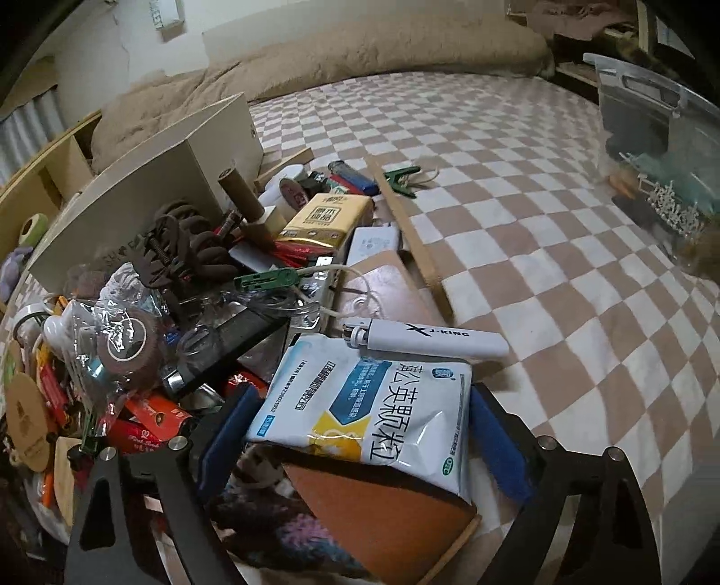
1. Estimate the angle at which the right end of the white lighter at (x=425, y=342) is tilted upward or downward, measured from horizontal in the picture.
6° down
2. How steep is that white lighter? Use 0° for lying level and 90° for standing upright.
12°
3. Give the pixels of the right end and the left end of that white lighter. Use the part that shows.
(x=509, y=350) and (x=341, y=332)
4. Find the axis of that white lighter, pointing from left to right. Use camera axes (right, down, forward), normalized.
x=0.99, y=0.12, z=-0.02
